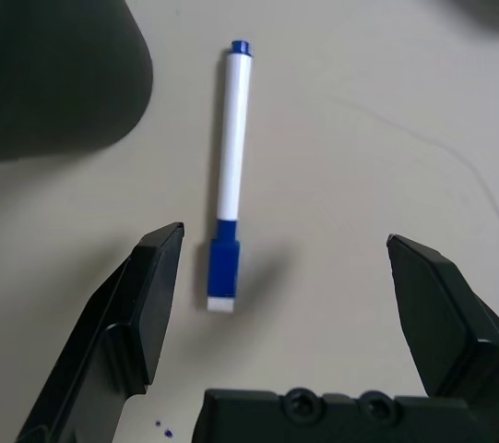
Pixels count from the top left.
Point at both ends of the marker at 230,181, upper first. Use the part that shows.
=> 241,40 and 220,311
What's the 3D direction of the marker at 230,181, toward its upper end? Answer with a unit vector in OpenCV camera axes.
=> (0.08, -0.99, -0.13)
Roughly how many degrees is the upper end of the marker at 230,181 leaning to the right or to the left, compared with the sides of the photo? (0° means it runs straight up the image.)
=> 4 degrees right
